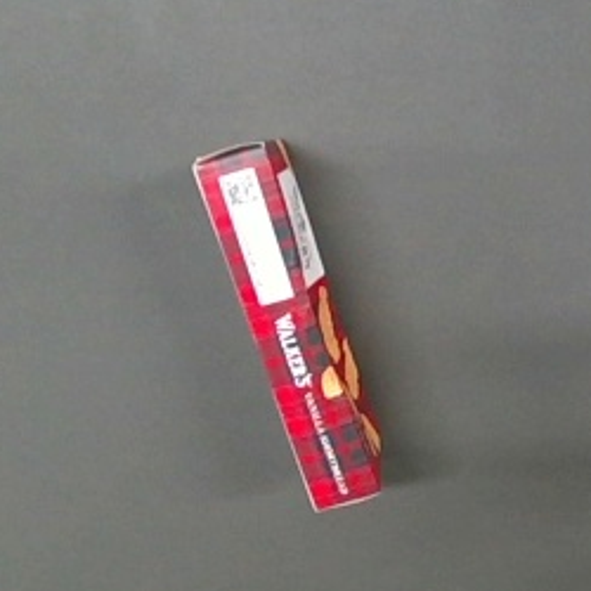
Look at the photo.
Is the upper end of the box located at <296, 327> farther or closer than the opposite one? Closer
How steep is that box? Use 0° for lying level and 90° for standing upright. 2 degrees
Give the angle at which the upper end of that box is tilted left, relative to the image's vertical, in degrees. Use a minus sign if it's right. 19
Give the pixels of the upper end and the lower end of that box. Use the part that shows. <235, 146> and <355, 502>
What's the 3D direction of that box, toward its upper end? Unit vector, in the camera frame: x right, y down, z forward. [-0.31, -0.93, -0.20]
